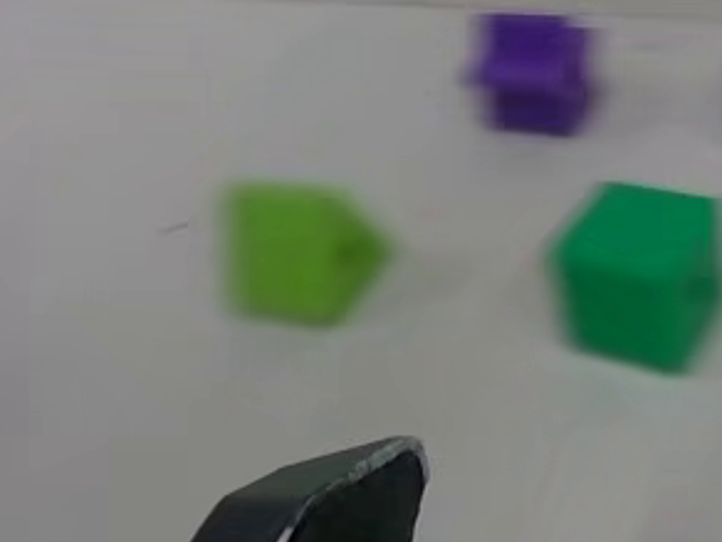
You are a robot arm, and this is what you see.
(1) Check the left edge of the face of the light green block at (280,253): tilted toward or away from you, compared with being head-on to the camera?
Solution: away
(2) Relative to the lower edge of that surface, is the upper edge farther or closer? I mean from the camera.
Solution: closer
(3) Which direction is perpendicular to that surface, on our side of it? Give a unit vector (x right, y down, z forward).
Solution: x=-0.45, y=0.40, z=-0.80
